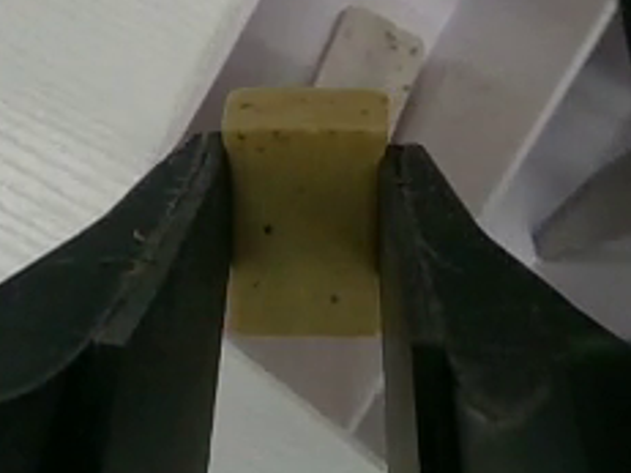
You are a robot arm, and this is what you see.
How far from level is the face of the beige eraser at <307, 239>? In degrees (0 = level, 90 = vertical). 6 degrees
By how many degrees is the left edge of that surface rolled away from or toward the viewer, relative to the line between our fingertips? away from the viewer by 1 degree
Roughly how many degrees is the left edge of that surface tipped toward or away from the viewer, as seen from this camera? away from the viewer by 4 degrees
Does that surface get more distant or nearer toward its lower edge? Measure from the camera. more distant
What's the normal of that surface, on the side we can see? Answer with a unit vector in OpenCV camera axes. x=-0.05, y=0.44, z=-0.90
